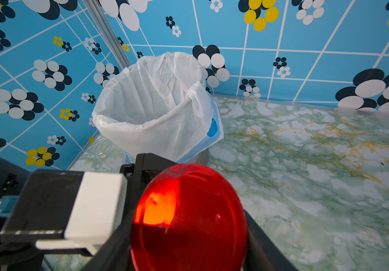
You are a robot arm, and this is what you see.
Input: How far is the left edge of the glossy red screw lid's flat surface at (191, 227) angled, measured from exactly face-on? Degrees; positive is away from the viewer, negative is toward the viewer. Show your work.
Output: Normal (right, down, forward): [0.00, -0.28, -0.96]
Result: 1
